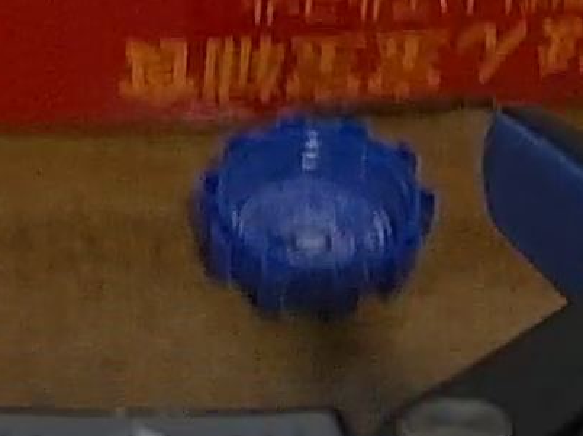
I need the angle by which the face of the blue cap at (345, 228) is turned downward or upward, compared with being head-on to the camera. Up by 39°.
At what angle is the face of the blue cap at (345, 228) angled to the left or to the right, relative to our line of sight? Right by 8°.
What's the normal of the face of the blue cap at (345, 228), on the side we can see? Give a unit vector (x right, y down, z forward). x=0.08, y=-0.63, z=-0.77
